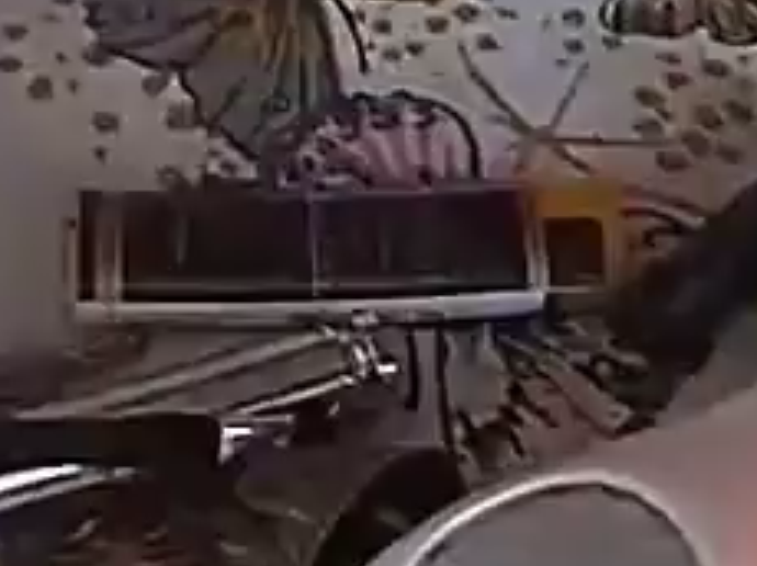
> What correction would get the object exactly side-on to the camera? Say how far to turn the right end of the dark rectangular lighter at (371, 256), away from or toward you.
Turn it toward me by 8°.
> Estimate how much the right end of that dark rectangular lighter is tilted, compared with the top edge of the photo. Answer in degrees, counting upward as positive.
1
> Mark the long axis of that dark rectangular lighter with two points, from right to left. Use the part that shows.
(673, 240) and (69, 252)
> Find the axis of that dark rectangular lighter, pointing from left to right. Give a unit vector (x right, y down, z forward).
x=0.99, y=0.00, z=0.14
